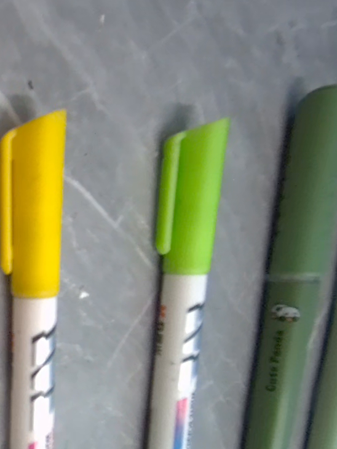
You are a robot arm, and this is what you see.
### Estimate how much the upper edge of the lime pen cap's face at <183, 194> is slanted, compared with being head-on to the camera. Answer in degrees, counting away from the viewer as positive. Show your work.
Normal (right, down, forward): (0.05, 0.00, -1.00)
Result: 3

